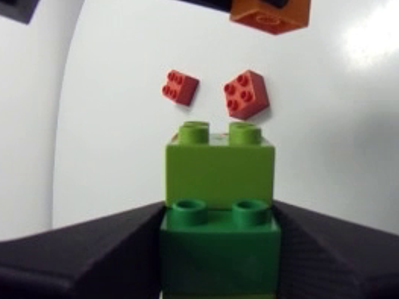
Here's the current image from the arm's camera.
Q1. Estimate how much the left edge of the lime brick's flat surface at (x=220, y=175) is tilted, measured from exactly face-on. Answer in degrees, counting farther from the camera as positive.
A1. 2

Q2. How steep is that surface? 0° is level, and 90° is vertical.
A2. 48 degrees.

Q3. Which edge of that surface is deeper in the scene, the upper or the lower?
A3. The lower edge.

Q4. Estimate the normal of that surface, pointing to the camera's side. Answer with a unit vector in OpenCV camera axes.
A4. (-0.09, 0.14, -0.99)

